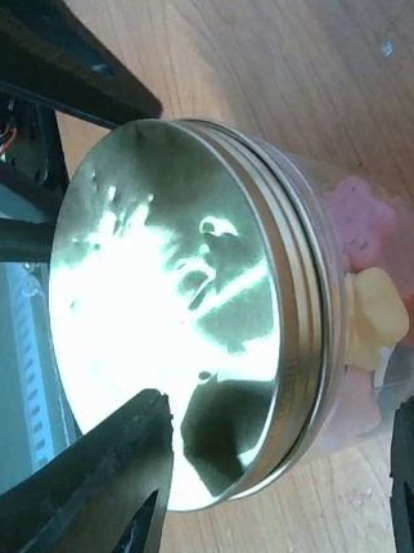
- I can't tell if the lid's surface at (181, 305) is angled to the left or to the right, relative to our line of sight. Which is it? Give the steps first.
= Normal (right, down, forward): (-0.74, 0.04, -0.67)
Result: left
